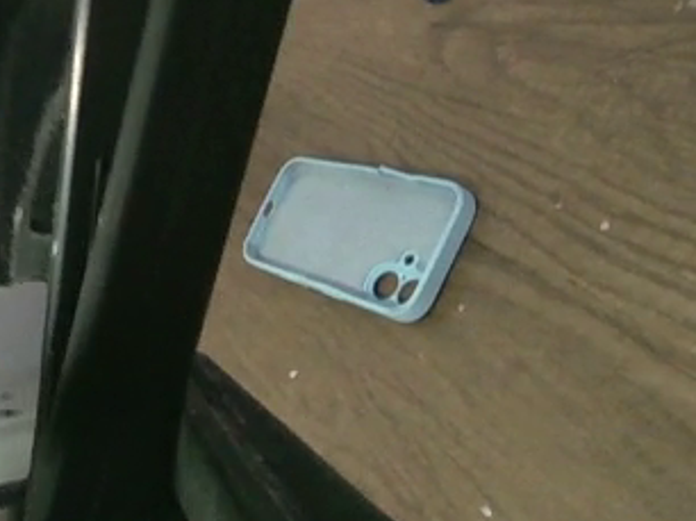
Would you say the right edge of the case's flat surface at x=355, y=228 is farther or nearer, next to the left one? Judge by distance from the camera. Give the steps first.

Normal (right, down, forward): x=-0.68, y=-0.39, z=-0.62
Result: nearer

